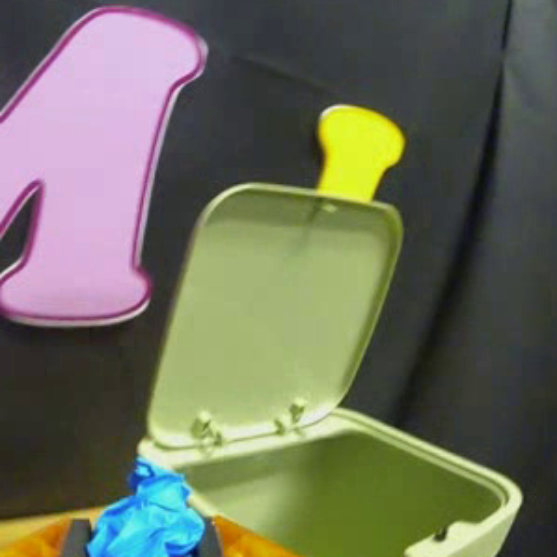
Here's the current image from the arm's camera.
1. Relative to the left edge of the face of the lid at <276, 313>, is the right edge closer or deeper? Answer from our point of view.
deeper
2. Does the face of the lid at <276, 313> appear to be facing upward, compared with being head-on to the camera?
no
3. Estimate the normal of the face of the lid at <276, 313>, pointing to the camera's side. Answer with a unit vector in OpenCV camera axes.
[0.66, 0.32, -0.68]
